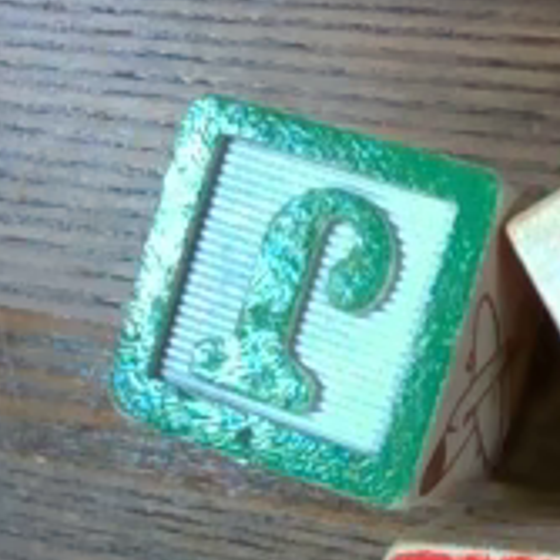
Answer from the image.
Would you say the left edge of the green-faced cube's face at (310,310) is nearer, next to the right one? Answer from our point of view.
no
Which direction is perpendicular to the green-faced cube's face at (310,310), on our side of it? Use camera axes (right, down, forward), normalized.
(-0.43, -0.09, -0.90)
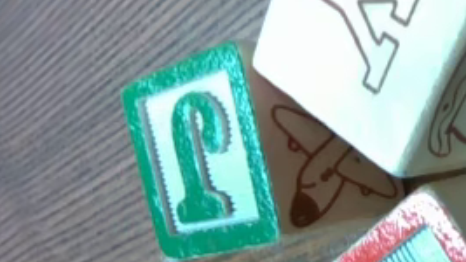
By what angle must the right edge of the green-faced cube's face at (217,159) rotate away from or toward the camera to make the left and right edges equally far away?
turn it away from the camera by 54 degrees
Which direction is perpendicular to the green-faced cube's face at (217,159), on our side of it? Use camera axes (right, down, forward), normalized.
(-0.79, 0.06, -0.61)
